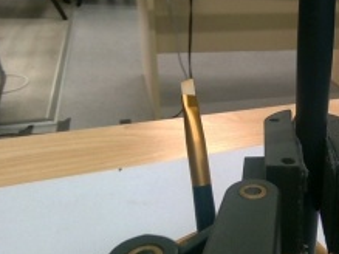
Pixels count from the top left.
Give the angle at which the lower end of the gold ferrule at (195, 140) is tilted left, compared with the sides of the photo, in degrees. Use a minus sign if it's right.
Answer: -9
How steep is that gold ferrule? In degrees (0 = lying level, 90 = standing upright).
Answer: 52°
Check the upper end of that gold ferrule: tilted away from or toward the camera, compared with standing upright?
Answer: away
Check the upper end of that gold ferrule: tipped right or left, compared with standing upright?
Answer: left
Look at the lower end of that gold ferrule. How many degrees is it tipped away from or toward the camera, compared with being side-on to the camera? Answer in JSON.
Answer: {"direction": "toward", "degrees": 4}
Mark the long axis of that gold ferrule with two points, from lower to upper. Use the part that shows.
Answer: (202, 185) and (188, 94)
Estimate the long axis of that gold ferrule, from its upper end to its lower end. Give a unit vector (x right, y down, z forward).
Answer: [0.13, 0.98, -0.12]
